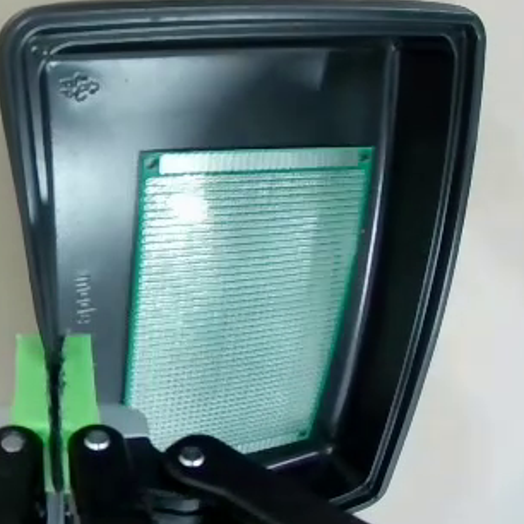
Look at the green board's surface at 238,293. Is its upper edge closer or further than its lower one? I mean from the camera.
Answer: Closer.
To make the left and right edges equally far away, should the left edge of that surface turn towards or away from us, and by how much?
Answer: Turn it away from us by 24 deg.
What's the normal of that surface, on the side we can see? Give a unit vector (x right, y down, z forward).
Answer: [0.40, 0.43, -0.81]
